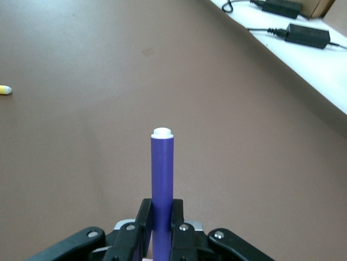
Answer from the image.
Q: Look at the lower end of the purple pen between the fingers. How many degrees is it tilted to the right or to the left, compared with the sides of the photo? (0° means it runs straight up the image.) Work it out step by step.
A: Ends: lower column 162, row 260; upper column 161, row 128
Result: 0°
